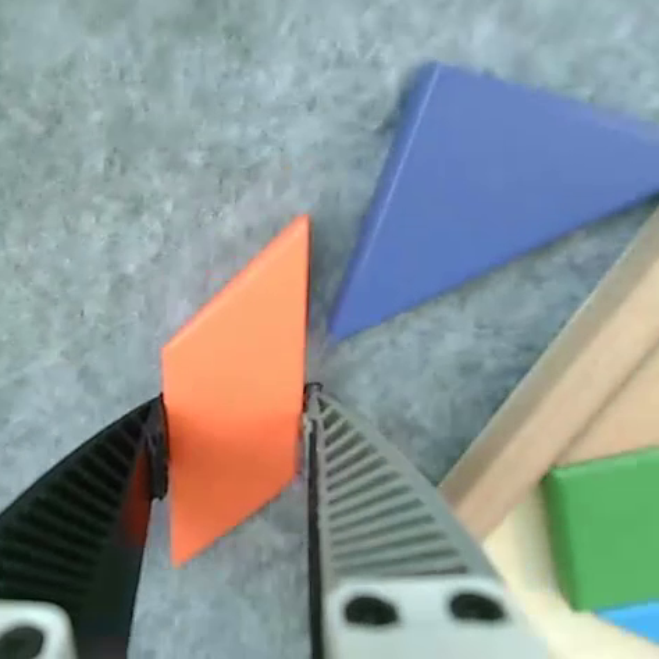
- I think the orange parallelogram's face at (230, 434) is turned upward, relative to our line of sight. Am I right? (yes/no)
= No.
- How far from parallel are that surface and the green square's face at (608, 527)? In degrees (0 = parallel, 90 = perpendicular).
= 2 deg.
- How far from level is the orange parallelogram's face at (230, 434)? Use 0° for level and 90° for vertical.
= 2 deg.
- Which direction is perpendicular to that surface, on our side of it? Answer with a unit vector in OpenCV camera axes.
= [0.10, 0.36, -0.93]
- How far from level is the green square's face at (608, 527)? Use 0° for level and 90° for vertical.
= 4 deg.
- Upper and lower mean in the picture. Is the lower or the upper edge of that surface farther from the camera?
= Lower.
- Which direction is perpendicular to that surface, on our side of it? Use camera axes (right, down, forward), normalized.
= [0.05, 0.36, -0.93]
